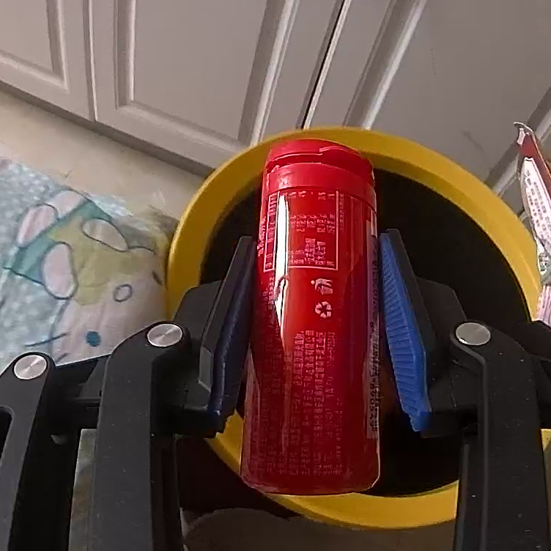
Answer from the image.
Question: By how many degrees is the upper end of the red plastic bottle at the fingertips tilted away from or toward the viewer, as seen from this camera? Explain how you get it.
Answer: Ends: upper 316,138; lower 315,494
Axis, lower to upper (right, down, forward): x=0.04, y=-0.95, z=0.32
Result: away by 16 degrees

